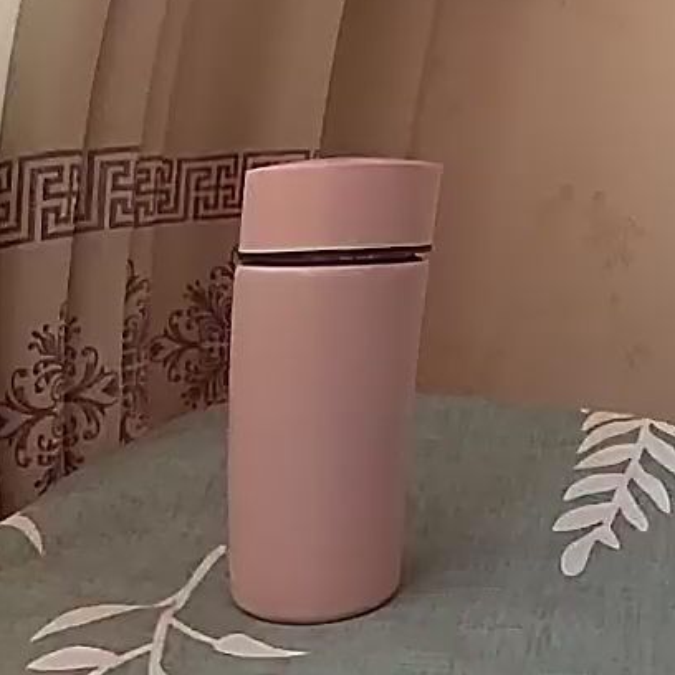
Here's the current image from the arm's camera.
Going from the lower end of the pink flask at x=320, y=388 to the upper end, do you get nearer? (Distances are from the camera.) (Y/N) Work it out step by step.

Ends: upper x=344, y=158; lower x=314, y=622
Axis, lower to upper (right, down, forward): x=0.02, y=-0.98, z=-0.19
Result: Y

